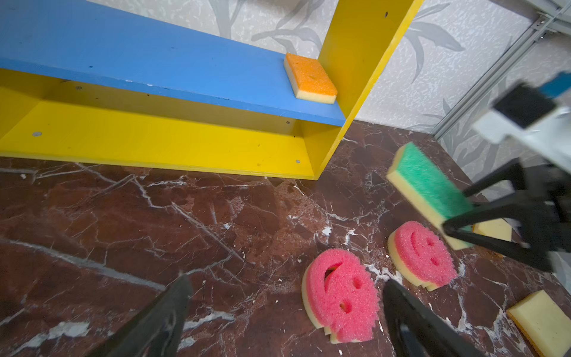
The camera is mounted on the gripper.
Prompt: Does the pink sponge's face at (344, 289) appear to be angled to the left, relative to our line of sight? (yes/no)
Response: no

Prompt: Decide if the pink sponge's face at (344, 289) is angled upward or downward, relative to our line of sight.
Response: upward

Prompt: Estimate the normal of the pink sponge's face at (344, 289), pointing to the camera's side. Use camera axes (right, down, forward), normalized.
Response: [0.28, -0.63, -0.72]

